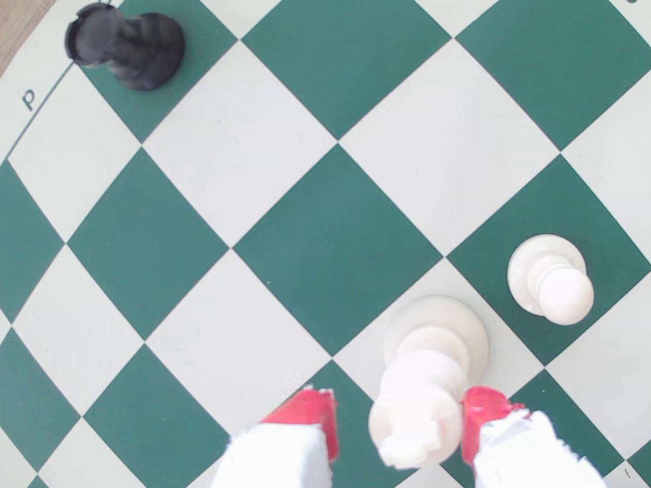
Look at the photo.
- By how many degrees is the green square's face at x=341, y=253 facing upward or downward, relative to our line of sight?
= 8 degrees downward
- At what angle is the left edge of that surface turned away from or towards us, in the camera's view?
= 9 degrees away from us
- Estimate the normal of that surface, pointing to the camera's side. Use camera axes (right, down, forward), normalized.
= x=-0.18, y=0.12, z=-0.98
